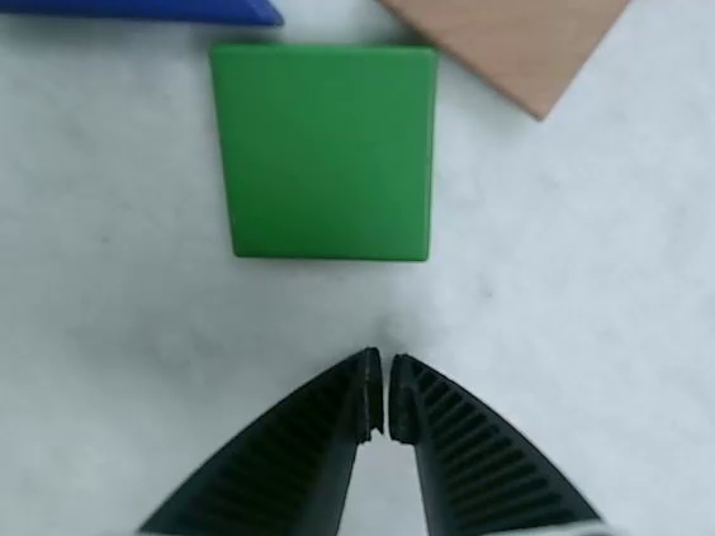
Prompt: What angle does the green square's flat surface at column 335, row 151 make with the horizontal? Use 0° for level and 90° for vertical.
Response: 3°

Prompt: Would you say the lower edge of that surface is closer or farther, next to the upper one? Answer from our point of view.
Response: Farther

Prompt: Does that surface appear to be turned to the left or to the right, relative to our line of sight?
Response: Left

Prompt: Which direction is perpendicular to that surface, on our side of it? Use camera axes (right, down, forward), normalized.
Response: [-0.14, 0.35, -0.92]

